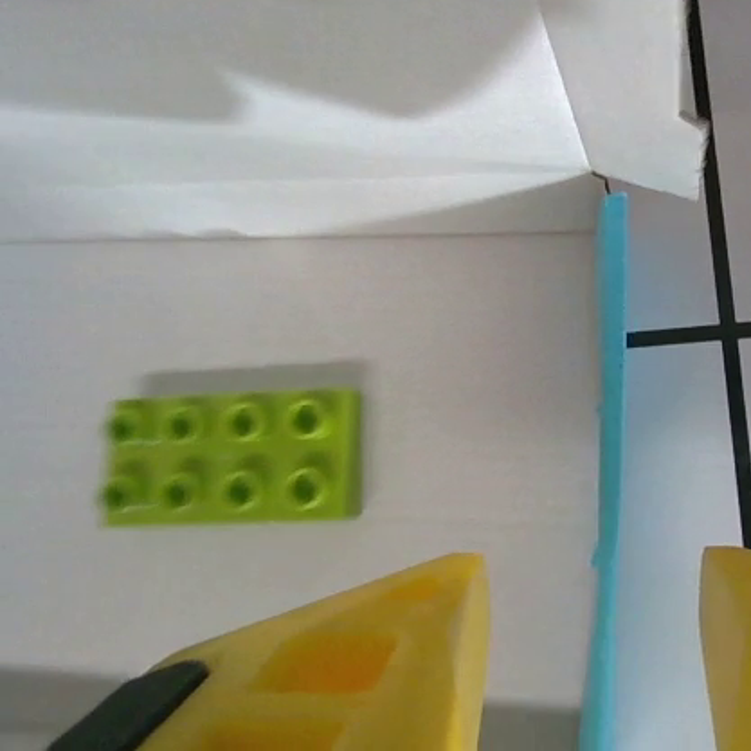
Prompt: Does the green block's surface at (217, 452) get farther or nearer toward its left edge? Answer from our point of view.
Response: farther

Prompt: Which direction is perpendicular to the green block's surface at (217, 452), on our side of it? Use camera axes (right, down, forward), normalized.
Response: [-0.39, -0.18, -0.90]

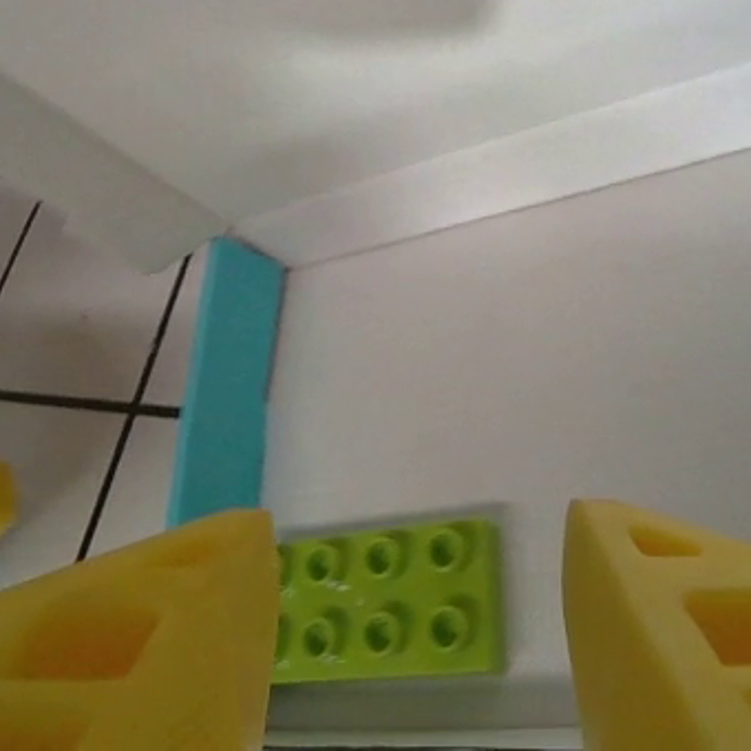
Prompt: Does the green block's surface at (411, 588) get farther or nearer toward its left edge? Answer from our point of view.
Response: farther

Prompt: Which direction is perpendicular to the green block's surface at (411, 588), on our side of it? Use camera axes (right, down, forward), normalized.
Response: [-0.45, -0.38, -0.81]

